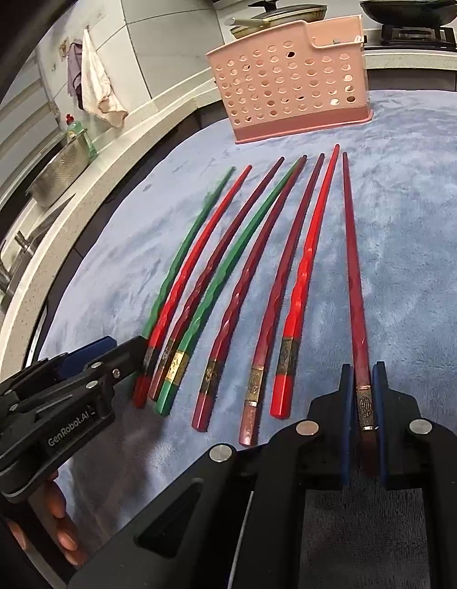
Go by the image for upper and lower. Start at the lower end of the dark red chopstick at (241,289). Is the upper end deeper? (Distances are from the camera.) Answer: Yes
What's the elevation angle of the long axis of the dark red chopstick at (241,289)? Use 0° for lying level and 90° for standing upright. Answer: 0 degrees
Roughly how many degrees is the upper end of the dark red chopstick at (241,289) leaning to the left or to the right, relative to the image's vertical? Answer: Right by 21 degrees
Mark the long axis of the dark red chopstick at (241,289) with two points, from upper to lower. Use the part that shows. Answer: (305,155) and (198,431)
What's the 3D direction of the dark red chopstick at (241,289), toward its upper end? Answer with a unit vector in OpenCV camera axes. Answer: [0.35, -0.83, 0.43]
